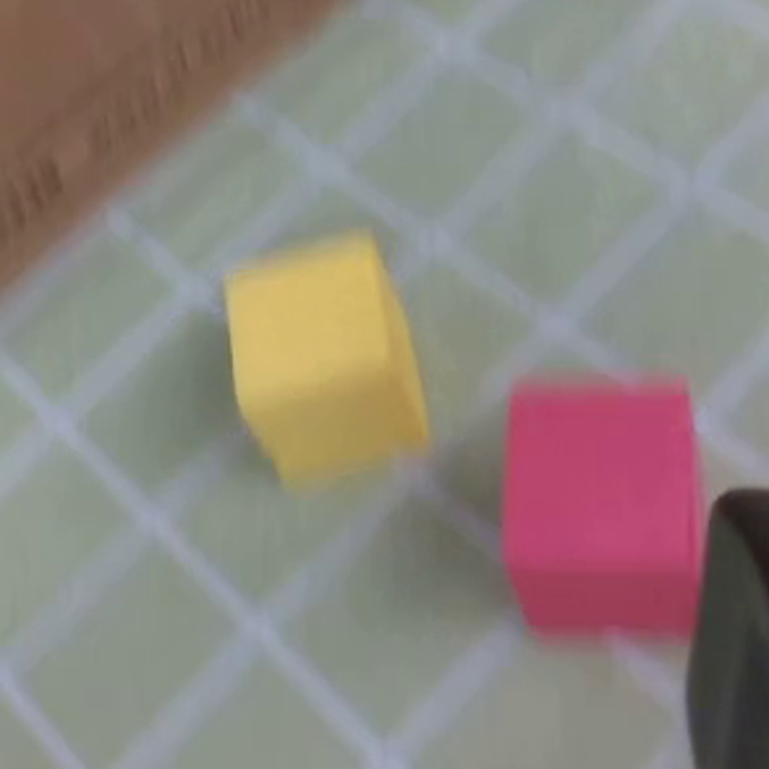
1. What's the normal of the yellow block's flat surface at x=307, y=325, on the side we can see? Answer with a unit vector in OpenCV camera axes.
x=-0.24, y=-0.48, z=-0.84
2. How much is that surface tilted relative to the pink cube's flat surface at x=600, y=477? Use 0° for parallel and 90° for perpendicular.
1 degree
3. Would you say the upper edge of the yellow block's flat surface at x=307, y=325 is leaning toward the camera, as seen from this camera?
no
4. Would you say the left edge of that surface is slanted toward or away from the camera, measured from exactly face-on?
away
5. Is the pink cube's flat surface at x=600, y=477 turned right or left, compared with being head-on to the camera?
left
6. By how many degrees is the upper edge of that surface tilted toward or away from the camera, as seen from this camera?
24 degrees away
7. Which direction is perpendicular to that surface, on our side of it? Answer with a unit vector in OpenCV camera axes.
x=-0.24, y=-0.46, z=-0.86
